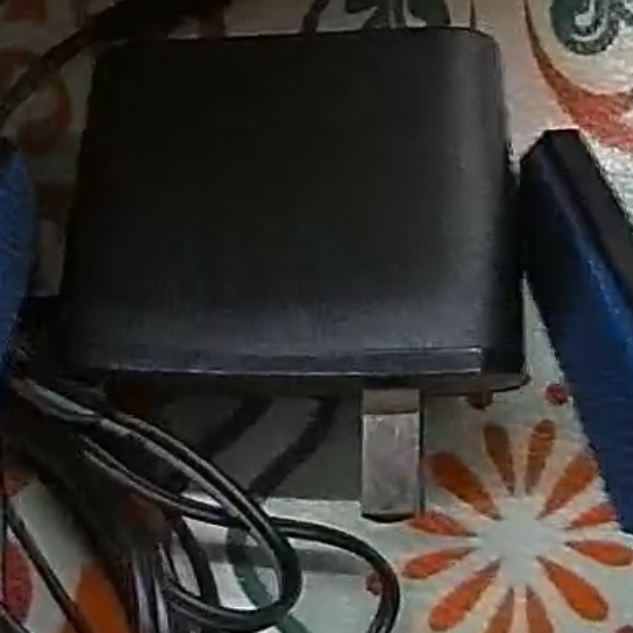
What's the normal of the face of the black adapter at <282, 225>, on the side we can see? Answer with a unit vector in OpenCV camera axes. (-0.10, -0.18, -0.98)
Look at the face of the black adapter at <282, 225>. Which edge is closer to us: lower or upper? Lower
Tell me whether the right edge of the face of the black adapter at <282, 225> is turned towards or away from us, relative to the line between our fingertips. Towards
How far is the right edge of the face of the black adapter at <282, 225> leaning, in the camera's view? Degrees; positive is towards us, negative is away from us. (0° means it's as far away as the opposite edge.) 8
